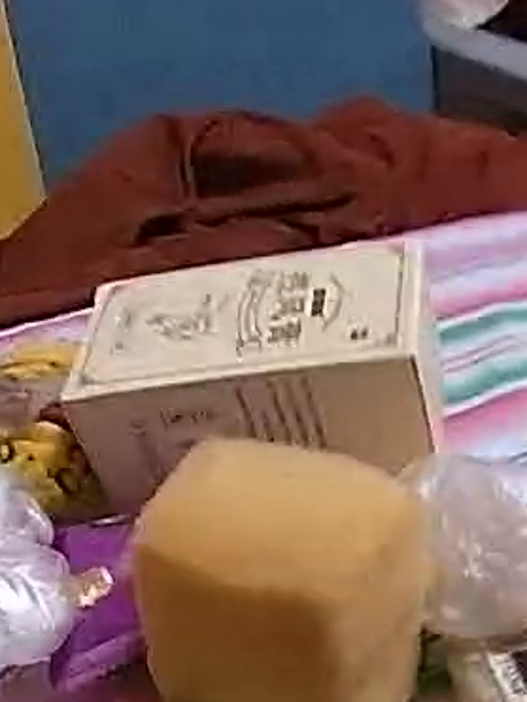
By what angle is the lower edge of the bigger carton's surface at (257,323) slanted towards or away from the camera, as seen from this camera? Towards the camera by 51 deg.
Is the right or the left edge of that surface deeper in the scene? The left edge.
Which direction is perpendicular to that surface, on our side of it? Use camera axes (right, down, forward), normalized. (-0.25, -0.74, -0.63)
